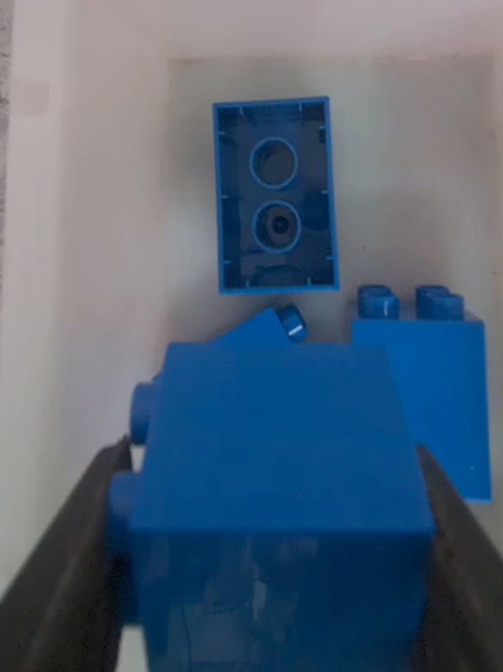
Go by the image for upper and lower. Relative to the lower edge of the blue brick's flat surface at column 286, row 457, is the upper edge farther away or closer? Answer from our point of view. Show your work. Normal (right, down, forward): x=-0.05, y=-0.76, z=-0.65
Result: Farther away.
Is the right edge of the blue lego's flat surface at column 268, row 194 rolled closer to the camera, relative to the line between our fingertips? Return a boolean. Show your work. Normal (right, down, forward): x=-0.16, y=0.22, z=-0.96
Line between the fingertips: x=1.00, y=0.00, z=-0.02
Result: True
